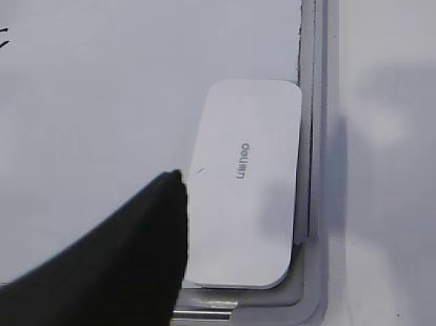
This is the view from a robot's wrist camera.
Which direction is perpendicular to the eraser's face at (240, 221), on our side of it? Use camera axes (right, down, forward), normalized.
[-0.10, -0.46, -0.88]

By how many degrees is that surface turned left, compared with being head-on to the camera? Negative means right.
4

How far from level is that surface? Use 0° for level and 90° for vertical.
3 degrees

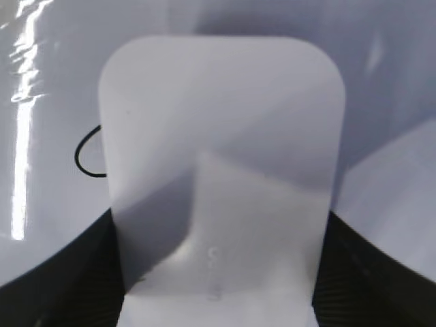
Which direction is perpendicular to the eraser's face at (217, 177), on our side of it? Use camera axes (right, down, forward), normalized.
[-0.02, 0.39, -0.92]

